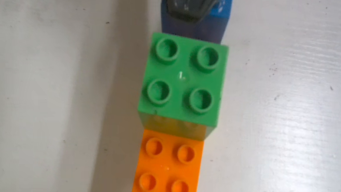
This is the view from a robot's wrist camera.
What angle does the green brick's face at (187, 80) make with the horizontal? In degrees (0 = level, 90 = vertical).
8 degrees
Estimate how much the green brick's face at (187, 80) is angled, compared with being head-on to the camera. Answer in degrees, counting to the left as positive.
1
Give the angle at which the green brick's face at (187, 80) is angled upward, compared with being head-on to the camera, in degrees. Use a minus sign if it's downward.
14
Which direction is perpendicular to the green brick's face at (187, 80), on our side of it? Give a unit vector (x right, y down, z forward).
x=-0.07, y=-0.19, z=-0.98
